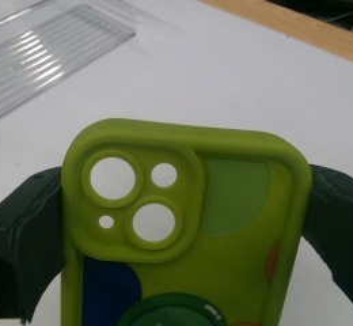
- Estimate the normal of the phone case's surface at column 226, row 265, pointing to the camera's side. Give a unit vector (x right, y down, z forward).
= x=0.08, y=0.24, z=-0.97
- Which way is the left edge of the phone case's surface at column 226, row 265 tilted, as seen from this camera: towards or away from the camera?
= towards
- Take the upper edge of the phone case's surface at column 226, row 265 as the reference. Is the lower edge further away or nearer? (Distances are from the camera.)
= further away
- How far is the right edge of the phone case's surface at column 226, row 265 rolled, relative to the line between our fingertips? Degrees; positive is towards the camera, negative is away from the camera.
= -1
